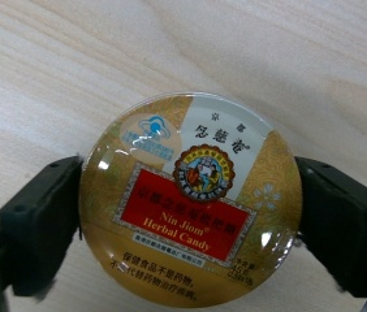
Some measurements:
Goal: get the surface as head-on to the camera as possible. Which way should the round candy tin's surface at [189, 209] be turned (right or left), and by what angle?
Turn it 5 degrees left
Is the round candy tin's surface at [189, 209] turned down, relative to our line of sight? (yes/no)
Yes
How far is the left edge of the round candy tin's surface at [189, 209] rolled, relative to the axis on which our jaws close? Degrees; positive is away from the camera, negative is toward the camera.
1
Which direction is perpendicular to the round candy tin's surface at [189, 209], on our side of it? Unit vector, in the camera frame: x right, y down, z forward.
x=0.07, y=0.15, z=-0.99
